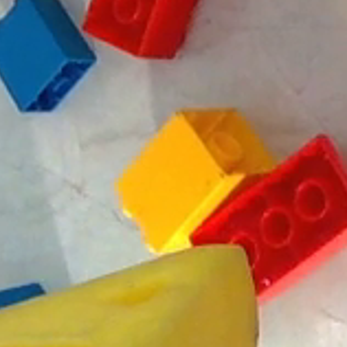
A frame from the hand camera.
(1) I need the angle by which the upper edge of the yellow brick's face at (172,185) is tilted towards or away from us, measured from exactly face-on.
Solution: 5° towards us
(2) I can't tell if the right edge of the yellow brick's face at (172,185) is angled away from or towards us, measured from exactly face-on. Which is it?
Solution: towards us
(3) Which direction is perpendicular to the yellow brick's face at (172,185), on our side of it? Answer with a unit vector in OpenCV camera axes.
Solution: (-0.66, 0.06, -0.75)
